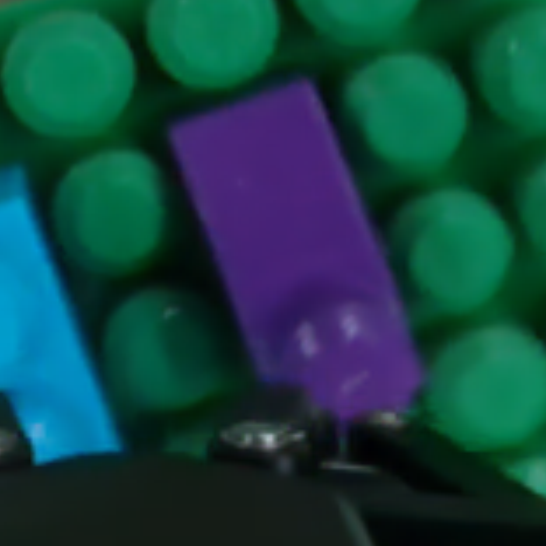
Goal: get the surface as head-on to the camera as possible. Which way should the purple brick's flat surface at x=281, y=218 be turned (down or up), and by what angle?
turn it 8° down
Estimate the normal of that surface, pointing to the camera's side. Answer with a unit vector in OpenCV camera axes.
x=-0.03, y=-0.10, z=-0.99
